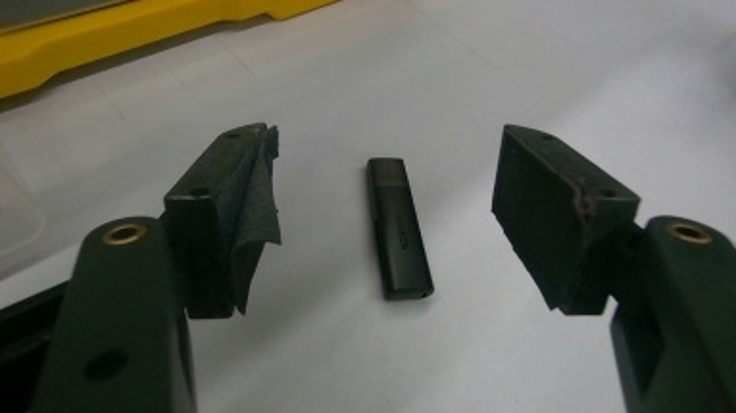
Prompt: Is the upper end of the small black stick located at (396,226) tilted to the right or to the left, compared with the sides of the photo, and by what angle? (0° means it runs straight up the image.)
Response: To the left by 9°.

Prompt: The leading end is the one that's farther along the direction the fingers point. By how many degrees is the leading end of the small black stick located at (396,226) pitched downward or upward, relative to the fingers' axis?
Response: Upward by 38°.

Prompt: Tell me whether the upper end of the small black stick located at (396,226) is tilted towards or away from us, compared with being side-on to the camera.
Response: Away from us.

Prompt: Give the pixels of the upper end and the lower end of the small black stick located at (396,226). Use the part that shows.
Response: (385,155) and (408,300)

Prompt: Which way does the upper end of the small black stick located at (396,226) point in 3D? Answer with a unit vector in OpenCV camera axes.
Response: [-0.10, -0.86, 0.51]

